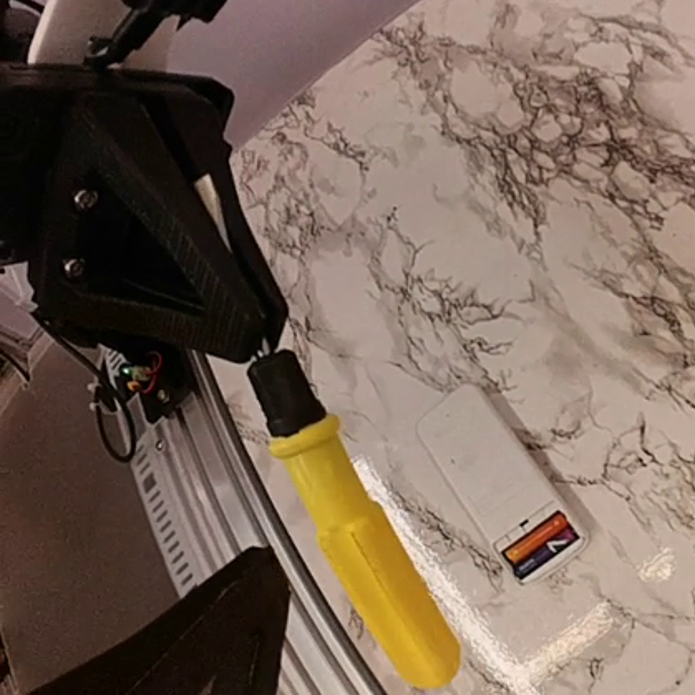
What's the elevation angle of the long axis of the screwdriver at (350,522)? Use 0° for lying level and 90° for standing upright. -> 30 deg
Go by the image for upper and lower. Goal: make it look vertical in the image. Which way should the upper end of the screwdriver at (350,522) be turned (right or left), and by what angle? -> turn it right by 27 deg
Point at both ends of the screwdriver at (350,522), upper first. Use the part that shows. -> (272,352) and (444,685)
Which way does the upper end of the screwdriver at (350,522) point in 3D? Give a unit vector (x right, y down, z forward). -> x=-0.39, y=-0.92, z=0.02
